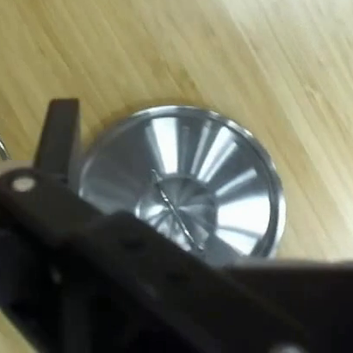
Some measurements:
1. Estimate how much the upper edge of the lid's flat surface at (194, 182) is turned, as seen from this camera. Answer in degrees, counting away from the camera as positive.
-18
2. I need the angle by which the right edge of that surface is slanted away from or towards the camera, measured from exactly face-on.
away by 7 deg
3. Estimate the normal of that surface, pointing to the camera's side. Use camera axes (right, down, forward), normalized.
[0.09, 0.30, -0.95]
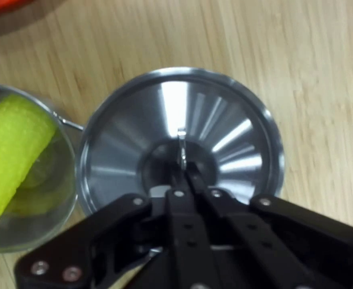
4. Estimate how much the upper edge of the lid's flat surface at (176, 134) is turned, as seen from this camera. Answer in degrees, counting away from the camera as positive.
-8
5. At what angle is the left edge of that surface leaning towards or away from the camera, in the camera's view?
towards by 6 deg
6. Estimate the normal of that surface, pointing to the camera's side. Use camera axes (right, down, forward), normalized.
[0.10, 0.18, -0.98]
